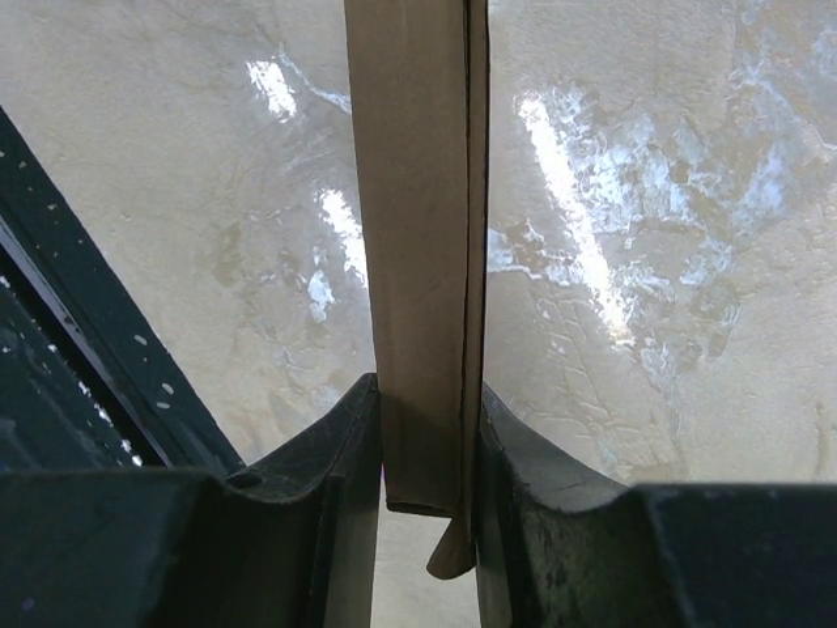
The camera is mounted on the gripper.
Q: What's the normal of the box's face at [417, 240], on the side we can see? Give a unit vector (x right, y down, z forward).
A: x=-0.15, y=0.32, z=-0.93
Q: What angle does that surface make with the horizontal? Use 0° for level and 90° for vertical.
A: 5 deg
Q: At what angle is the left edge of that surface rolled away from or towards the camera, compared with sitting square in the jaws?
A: away by 8 deg
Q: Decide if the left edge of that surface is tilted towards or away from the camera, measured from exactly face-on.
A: away
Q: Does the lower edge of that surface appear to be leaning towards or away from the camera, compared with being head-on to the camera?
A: away
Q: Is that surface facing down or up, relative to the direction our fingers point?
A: up
